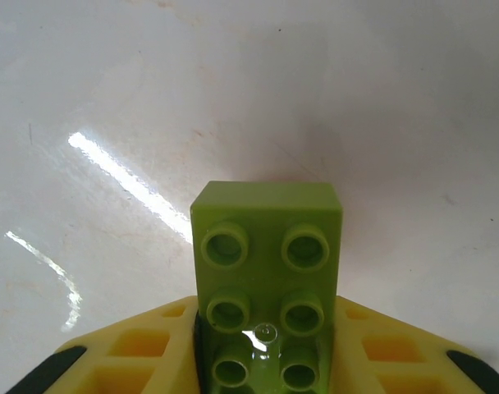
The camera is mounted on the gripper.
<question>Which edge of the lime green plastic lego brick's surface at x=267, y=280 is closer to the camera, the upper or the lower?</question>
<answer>upper</answer>
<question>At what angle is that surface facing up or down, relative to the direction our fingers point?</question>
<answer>up by 12°</answer>
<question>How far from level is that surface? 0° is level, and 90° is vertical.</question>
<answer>8°</answer>
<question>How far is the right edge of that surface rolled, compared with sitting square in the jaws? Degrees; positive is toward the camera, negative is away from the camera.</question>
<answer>3</answer>
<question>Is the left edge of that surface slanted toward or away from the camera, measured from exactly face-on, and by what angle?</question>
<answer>away by 3°</answer>
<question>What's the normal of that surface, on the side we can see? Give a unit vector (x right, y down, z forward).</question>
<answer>[-0.10, 0.25, -0.96]</answer>
